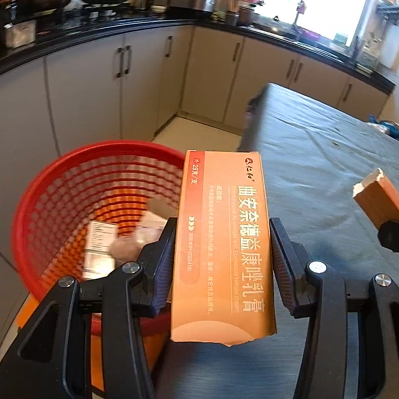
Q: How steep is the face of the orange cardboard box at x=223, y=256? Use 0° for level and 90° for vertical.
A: 14°
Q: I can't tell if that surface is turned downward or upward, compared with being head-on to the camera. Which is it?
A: upward
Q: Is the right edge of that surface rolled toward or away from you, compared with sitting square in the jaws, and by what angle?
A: 5° away from me
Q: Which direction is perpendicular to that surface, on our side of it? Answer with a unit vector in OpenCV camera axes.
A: [0.00, -0.50, -0.87]
